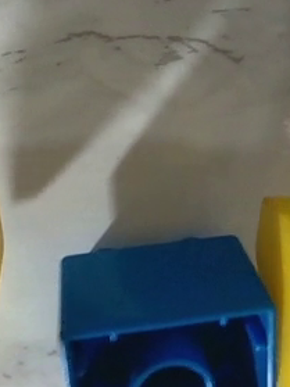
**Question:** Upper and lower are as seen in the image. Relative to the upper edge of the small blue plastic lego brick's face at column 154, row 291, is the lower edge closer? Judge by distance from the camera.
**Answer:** Yep

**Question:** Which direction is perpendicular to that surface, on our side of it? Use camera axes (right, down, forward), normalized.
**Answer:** (-0.04, -0.89, -0.45)

